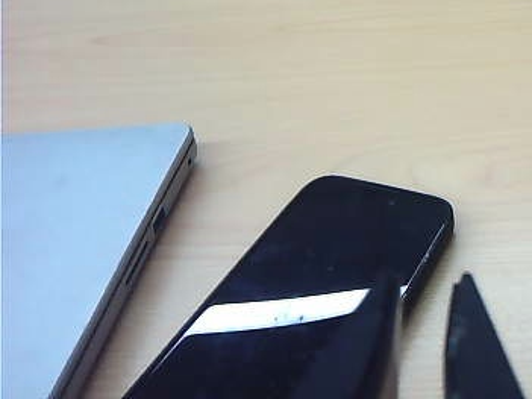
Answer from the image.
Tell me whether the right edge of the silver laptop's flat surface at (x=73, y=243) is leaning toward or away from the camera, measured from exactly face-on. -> toward
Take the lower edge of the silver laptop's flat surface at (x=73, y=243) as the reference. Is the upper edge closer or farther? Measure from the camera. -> farther
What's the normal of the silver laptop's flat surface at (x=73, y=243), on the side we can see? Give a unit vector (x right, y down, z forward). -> x=-0.21, y=-0.76, z=-0.62
